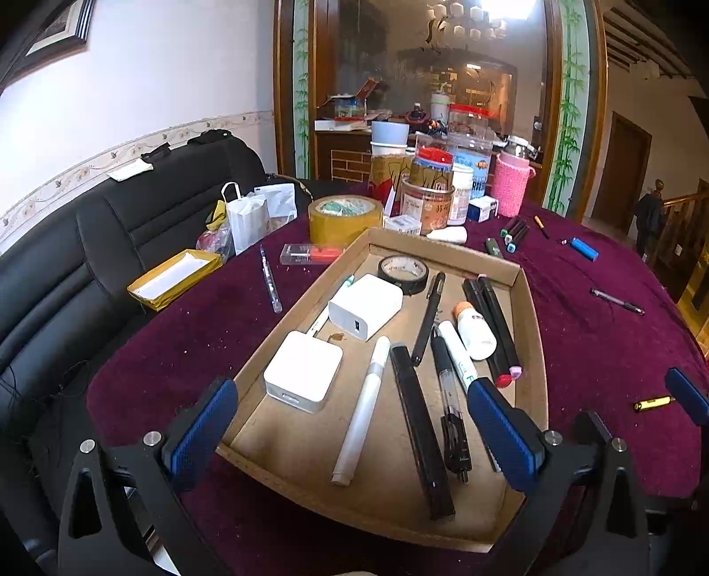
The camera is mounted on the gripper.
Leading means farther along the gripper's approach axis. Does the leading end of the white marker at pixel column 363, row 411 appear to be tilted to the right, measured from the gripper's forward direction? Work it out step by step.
Ends: upper column 385, row 336; lower column 339, row 485
Axis, lower to upper (right, down, forward): [0.27, -0.61, 0.75]
Fingers: [-0.02, -0.23, 0.97]
Result: yes
